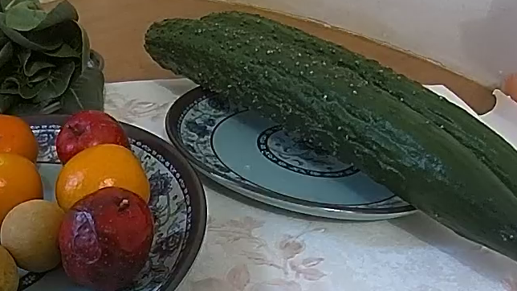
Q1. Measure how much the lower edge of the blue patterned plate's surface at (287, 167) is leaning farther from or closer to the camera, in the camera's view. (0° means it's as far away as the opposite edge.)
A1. Closer by 60 degrees

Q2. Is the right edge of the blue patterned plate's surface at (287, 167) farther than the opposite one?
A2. Yes

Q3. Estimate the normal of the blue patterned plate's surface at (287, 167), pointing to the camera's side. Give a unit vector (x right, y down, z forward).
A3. (0.07, -0.88, -0.46)

